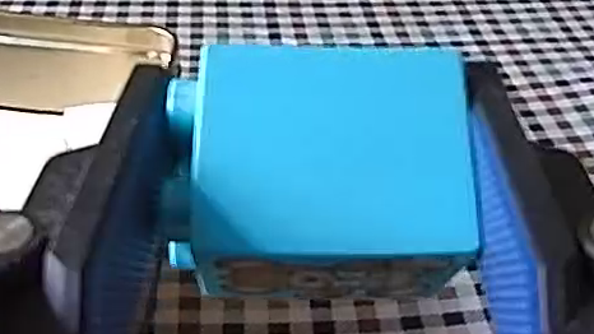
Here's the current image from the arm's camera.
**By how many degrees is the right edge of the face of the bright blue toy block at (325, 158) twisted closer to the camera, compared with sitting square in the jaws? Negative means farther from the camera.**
-3

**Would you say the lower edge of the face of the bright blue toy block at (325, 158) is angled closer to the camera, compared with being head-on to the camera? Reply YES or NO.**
YES

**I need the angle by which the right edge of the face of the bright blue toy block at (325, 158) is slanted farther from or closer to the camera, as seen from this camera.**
5 degrees farther from the camera

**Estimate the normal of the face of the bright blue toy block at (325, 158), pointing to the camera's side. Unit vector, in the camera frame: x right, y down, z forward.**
x=0.05, y=-0.36, z=-0.93

